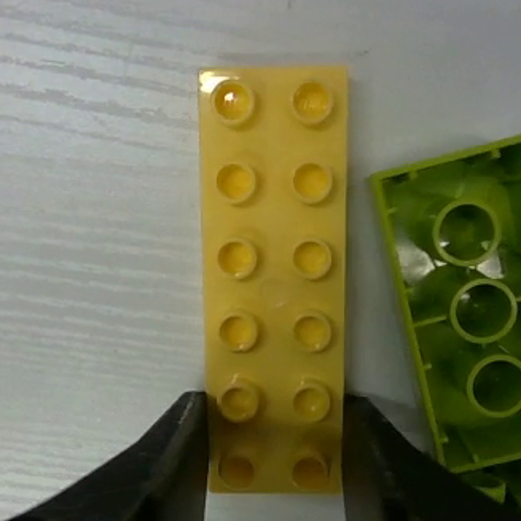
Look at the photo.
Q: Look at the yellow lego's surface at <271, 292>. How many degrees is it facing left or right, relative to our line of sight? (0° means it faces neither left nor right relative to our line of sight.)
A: 4° left
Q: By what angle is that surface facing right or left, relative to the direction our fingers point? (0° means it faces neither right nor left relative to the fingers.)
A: 4° left
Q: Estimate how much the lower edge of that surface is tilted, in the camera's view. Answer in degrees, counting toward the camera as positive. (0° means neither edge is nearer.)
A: -6
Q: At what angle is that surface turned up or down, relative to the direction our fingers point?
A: 40° up
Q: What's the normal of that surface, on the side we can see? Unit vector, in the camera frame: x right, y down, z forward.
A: [-0.09, 0.06, -0.99]
